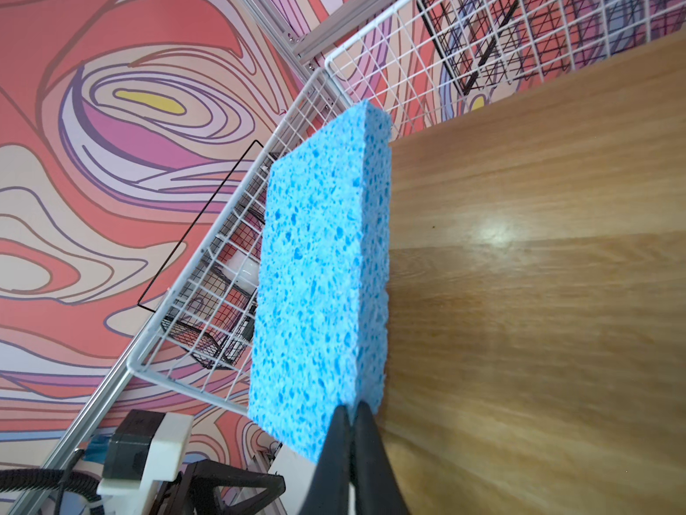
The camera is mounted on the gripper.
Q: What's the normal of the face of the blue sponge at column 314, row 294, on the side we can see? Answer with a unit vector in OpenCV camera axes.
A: [-0.70, -0.12, -0.70]
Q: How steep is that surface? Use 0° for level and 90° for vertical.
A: 26 degrees
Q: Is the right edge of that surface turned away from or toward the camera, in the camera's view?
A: toward the camera
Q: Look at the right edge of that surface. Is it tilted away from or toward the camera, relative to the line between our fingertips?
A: toward the camera
